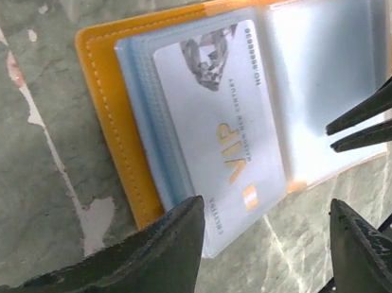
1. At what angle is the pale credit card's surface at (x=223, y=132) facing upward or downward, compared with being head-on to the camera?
downward by 7 degrees
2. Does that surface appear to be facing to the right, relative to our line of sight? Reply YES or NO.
YES
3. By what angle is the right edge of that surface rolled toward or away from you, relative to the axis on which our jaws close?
away from me by 52 degrees
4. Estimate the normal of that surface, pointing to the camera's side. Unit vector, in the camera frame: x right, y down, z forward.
(0.64, 0.12, -0.76)
